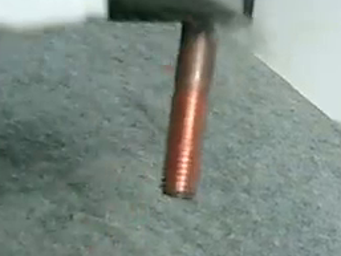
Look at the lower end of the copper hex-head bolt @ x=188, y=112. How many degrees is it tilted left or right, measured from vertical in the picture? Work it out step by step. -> Ends: lower x=177, y=196; upper x=200, y=23
Result: left by 8°
